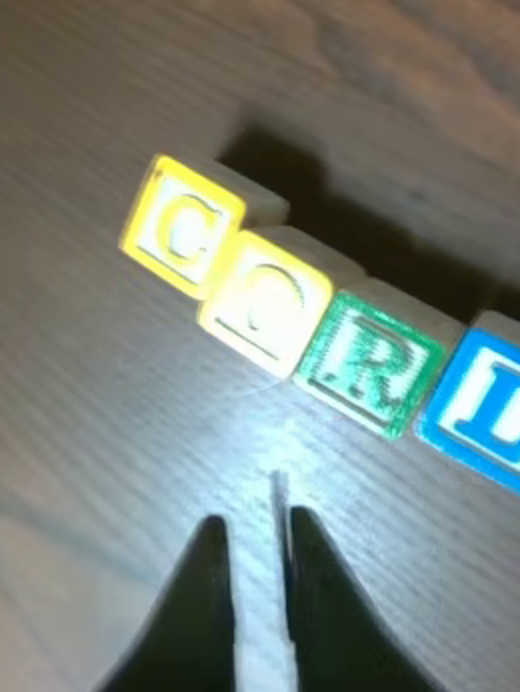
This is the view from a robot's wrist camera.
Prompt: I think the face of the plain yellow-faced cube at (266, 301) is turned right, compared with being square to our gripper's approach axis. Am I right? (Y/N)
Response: N

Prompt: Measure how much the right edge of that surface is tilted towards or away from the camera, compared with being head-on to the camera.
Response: 24° towards.

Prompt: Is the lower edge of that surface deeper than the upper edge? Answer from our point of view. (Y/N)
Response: Y

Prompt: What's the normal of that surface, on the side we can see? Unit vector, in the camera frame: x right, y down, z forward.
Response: [-0.41, 0.19, -0.89]

